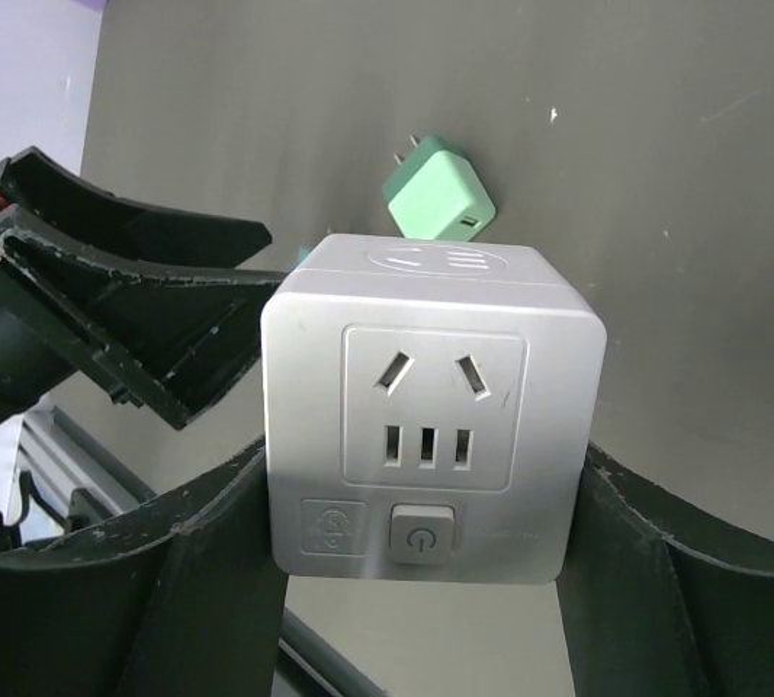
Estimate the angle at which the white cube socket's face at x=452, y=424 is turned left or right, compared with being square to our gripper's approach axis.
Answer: left by 1 degree
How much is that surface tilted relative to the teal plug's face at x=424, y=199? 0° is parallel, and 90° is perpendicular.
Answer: 40 degrees
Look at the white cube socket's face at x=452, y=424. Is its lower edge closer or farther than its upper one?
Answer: farther
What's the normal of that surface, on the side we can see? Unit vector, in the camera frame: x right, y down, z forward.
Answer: (-0.09, 0.31, -0.95)
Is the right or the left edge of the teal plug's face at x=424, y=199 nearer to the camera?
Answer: right
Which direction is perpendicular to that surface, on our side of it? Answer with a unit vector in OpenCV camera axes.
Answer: (-0.67, 0.01, -0.74)
